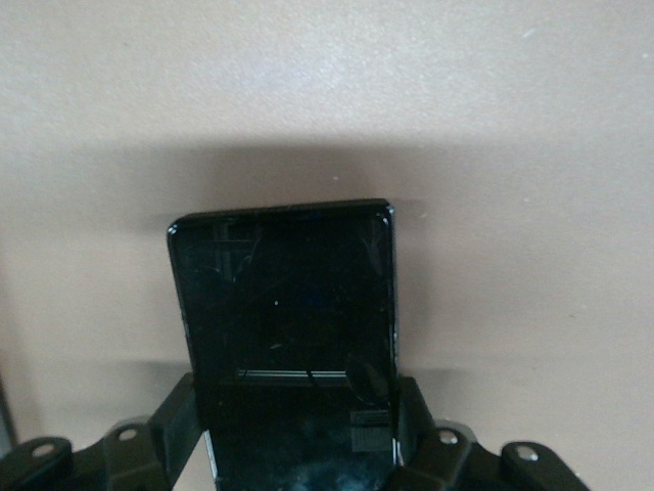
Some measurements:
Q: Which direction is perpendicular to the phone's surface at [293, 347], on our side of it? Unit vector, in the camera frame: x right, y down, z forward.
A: x=-0.04, y=0.24, z=-0.97
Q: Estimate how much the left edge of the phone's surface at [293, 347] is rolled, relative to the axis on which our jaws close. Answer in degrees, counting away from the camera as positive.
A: 3
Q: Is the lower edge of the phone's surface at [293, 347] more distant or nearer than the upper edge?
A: more distant
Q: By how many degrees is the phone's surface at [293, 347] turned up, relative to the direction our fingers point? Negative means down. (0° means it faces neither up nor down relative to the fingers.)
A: -8
